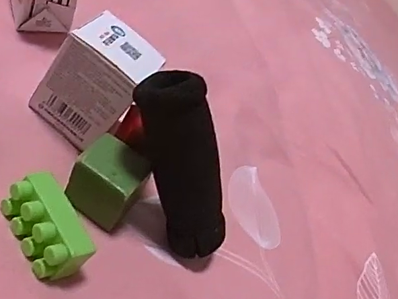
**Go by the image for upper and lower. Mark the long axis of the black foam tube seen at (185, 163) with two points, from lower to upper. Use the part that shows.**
(195, 258) and (166, 70)

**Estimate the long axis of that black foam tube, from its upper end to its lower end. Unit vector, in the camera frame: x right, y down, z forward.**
[0.12, 0.88, 0.45]

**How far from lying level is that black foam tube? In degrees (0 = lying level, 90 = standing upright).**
45 deg

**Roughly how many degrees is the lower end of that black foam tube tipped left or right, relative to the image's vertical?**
9 deg right

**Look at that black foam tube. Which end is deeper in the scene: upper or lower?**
lower

